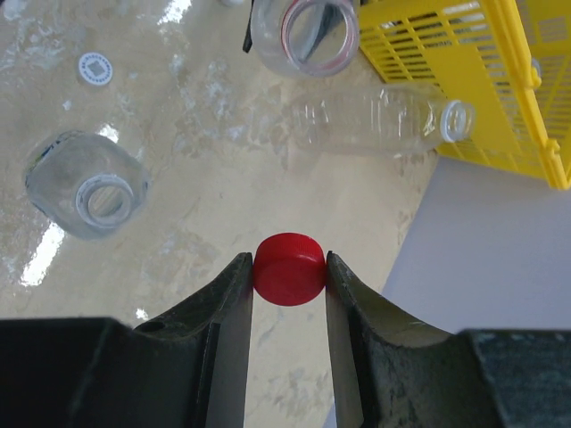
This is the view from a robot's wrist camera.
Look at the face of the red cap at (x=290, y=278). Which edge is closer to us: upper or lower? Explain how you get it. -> Normal (right, down, forward): x=0.04, y=0.56, z=-0.83
Result: the upper edge
